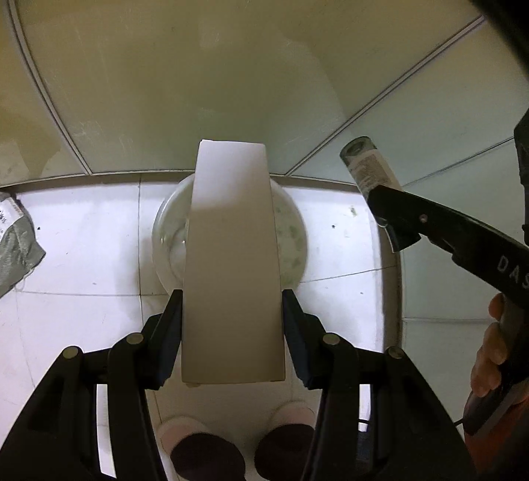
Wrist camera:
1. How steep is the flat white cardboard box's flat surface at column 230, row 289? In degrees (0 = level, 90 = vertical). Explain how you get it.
Normal (right, down, forward): (0.20, -0.40, -0.89)
Up: (0.40, -0.14, -0.91)
Result: 19 deg
